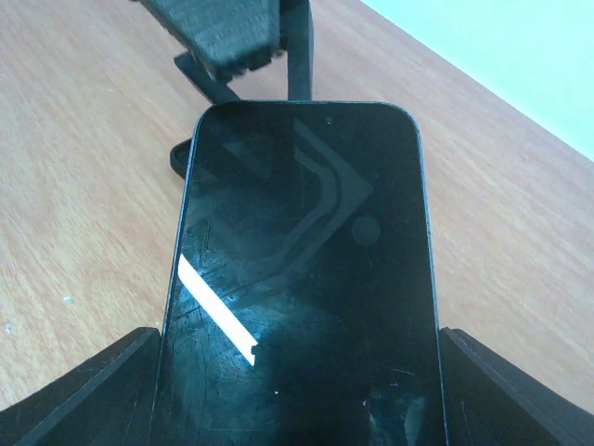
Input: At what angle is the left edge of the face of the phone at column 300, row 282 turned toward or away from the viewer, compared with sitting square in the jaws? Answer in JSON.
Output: {"direction": "away", "degrees": 1}
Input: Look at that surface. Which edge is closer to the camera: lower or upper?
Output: The lower edge.
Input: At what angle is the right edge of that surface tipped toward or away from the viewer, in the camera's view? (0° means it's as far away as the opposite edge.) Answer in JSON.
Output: {"direction": "none", "degrees": 0}
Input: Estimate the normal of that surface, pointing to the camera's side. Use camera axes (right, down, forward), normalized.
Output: (-0.01, -0.32, -0.95)
